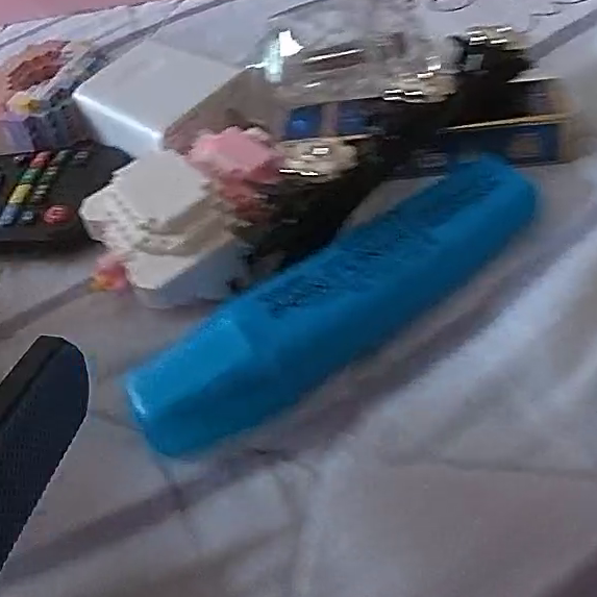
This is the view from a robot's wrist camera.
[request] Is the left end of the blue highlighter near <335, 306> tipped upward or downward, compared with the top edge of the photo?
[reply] Down
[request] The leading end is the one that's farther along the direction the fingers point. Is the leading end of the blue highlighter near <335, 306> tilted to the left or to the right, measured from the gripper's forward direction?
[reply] Right
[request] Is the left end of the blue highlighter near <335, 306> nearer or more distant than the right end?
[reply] Nearer
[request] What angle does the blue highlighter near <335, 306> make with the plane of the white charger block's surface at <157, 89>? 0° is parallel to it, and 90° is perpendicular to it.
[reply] 1 degree
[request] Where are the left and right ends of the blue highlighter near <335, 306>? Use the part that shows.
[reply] <141, 431> and <525, 173>
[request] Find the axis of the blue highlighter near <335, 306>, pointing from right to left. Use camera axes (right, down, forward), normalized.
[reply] x=-0.82, y=0.54, z=-0.18
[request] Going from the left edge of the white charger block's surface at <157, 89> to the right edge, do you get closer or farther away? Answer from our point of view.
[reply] Closer
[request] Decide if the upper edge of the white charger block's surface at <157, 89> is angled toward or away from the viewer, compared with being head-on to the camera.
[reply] Away
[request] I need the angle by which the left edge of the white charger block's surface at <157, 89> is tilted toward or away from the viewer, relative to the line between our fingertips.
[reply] Away by 8 degrees
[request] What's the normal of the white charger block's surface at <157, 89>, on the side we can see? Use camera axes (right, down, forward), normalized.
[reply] x=-0.19, y=-0.58, z=-0.79
